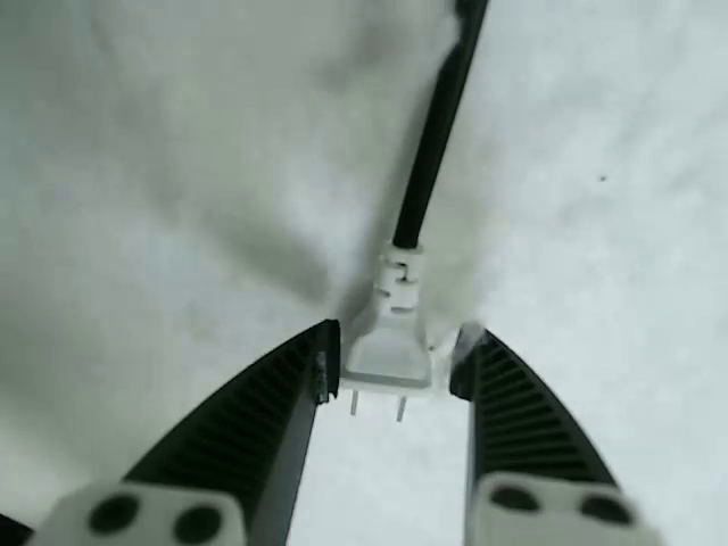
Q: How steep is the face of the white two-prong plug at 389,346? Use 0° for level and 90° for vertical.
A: 5°.
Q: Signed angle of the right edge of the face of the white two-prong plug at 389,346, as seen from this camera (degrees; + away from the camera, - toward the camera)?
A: 3
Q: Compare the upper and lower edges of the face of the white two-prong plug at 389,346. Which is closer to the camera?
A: Upper.
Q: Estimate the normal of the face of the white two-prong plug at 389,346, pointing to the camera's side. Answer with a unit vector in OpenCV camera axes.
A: x=0.01, y=0.52, z=-0.85
